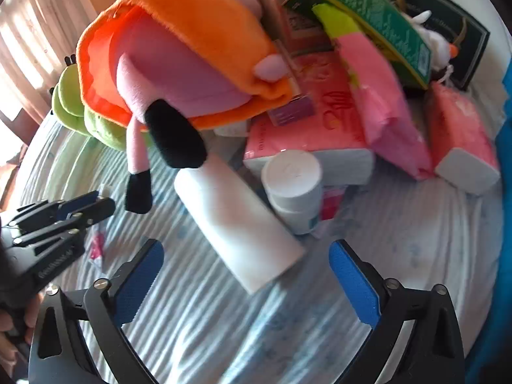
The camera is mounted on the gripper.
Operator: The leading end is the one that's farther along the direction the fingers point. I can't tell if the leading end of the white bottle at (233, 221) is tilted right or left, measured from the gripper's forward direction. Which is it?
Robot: Left.
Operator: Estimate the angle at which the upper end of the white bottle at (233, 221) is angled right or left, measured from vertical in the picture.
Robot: Left by 37 degrees.
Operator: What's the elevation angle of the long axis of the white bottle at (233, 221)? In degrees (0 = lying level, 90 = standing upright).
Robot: 3 degrees.
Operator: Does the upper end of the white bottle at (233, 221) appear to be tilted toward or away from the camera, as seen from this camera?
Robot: Away.
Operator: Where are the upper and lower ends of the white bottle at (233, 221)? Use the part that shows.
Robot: (190, 162) and (277, 277)
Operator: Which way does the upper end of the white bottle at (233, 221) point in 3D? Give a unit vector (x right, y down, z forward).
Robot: [-0.61, -0.73, 0.31]
